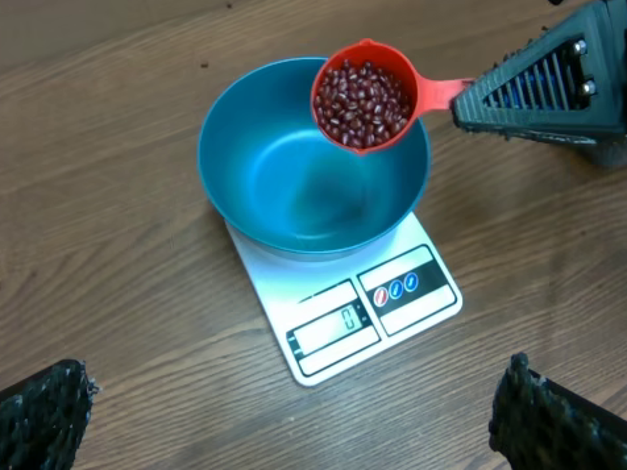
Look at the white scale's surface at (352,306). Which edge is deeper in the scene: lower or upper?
Upper.
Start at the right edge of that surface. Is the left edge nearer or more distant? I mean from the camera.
Nearer.
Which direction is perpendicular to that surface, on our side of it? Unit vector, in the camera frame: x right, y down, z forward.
[0.08, -0.30, -0.95]
